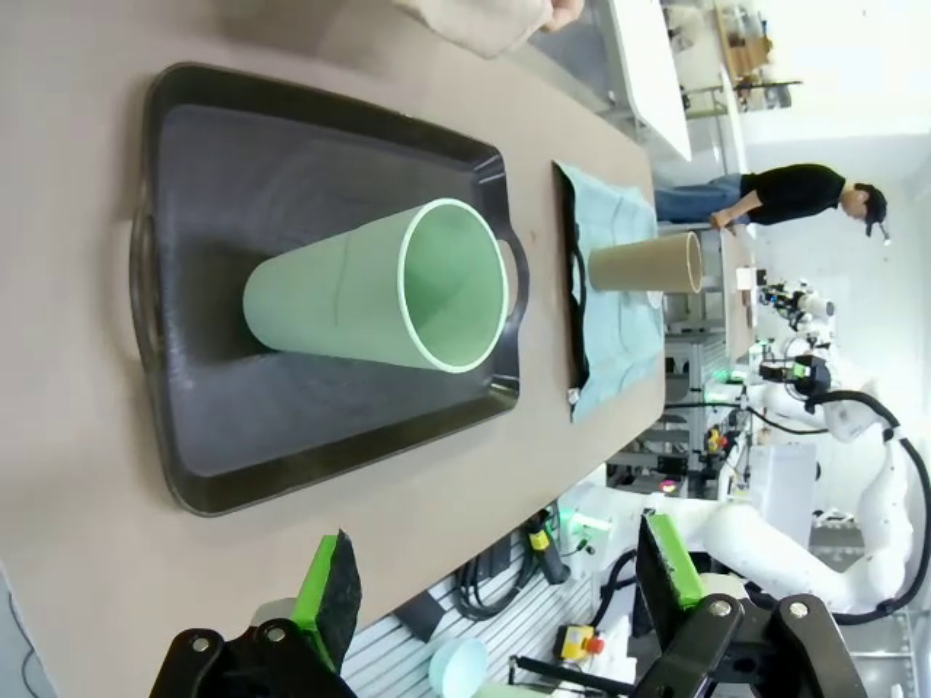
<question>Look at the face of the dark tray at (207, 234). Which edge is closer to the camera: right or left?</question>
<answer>left</answer>
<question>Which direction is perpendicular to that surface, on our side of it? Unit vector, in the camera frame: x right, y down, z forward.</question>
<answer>[0.80, 0.00, -0.60]</answer>
